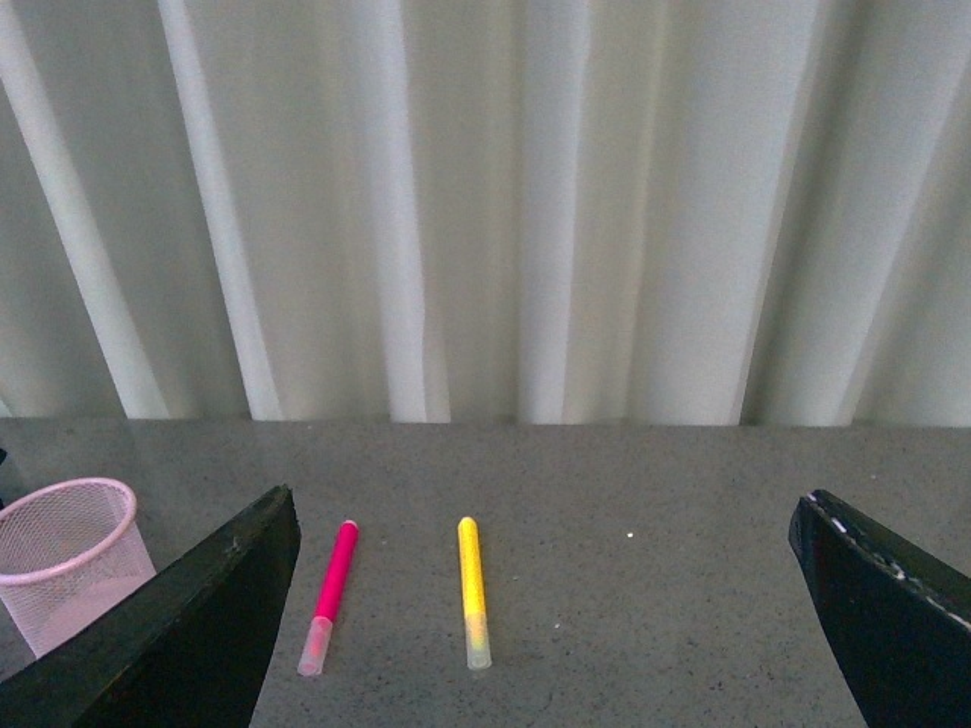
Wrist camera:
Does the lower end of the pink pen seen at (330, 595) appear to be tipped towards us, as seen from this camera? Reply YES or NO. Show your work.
Ends: lower (307, 676); upper (352, 520)
Axis, upper to lower (right, down, forward): [0.00, 0.46, -0.89]
Result: YES
